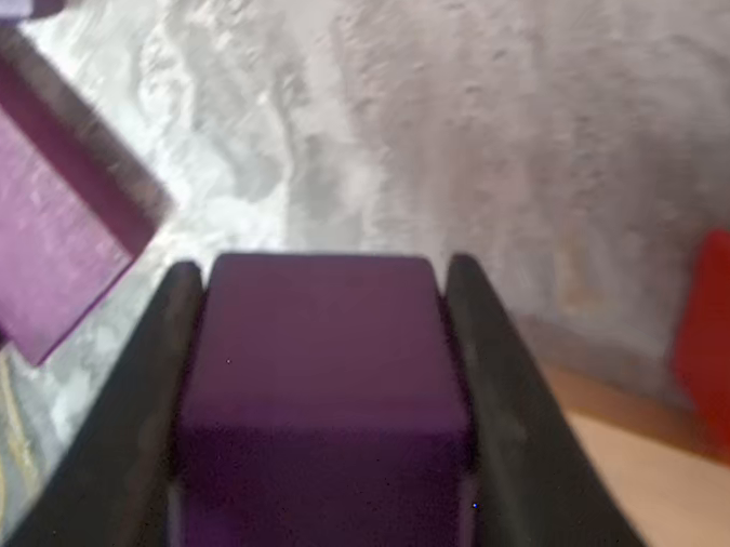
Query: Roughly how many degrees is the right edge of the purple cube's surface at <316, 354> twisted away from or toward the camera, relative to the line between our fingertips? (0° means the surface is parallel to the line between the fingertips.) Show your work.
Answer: Normal (right, down, forward): [0.02, -0.84, -0.54]
Line between the fingertips: [1.00, -0.01, 0.07]
Result: 0 degrees
